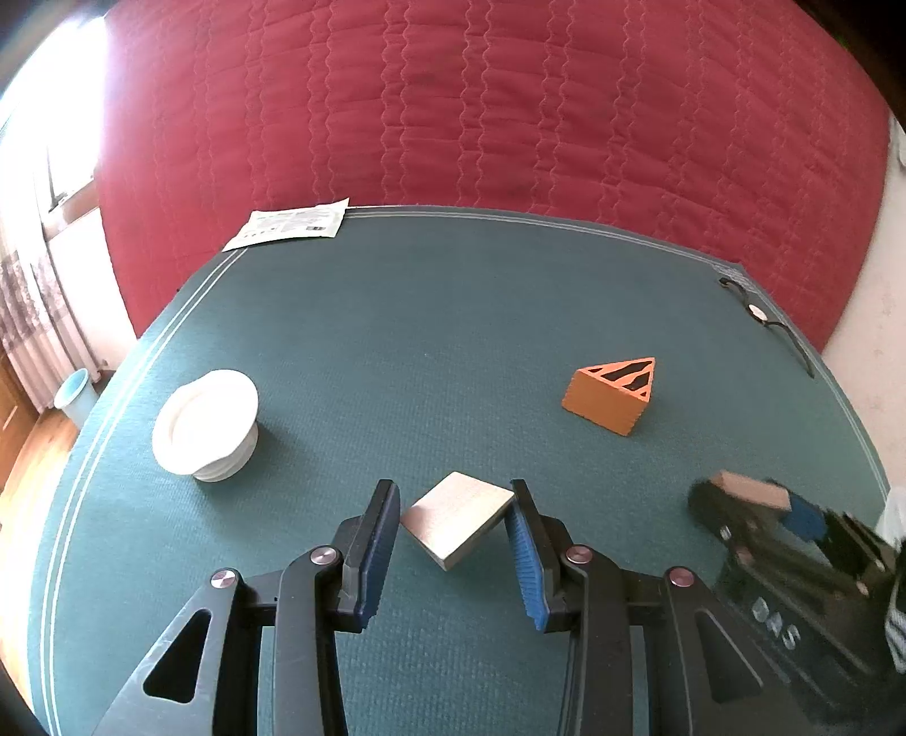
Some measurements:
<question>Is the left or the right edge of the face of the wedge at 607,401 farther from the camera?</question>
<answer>the left edge</answer>
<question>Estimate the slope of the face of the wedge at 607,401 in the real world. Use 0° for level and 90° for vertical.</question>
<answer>90 deg</answer>
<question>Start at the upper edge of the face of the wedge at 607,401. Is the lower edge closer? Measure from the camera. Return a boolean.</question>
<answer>false</answer>
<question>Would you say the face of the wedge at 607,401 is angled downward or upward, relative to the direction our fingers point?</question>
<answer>downward</answer>
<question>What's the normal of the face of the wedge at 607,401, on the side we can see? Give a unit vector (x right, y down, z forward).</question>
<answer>[-0.50, 0.58, -0.65]</answer>
